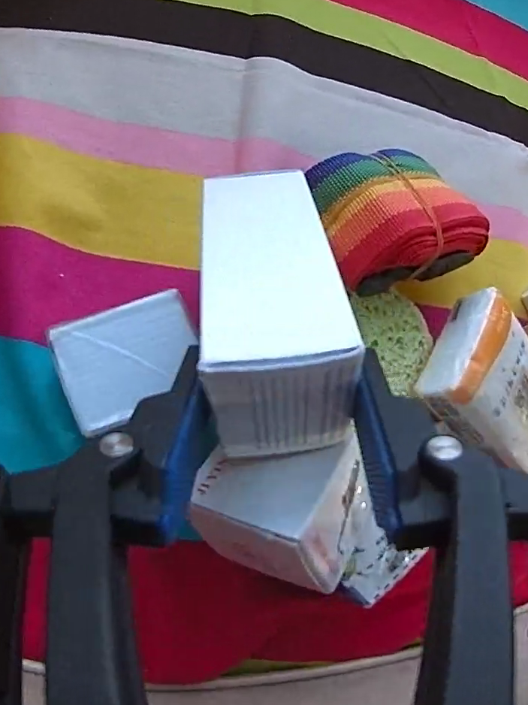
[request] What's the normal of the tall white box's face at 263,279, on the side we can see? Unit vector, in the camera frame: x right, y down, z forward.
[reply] (-0.07, -0.62, -0.78)
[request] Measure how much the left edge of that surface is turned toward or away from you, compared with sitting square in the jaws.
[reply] 3 degrees away
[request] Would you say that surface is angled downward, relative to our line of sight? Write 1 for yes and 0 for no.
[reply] 0
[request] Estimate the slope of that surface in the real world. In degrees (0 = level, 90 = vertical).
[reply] 32 degrees
